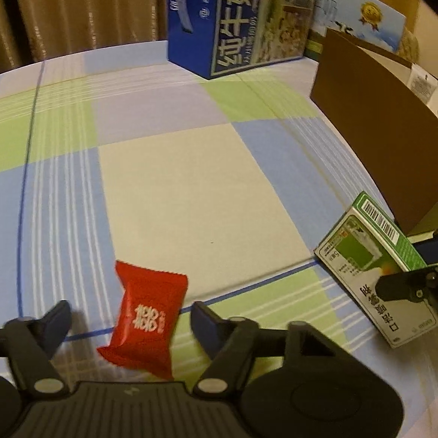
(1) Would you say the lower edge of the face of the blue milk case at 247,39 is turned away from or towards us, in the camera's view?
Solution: Away from us.
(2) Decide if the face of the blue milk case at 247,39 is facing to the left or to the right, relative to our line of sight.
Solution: To the right.
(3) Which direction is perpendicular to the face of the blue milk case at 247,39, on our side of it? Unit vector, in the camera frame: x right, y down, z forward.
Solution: x=0.67, y=0.67, z=-0.31
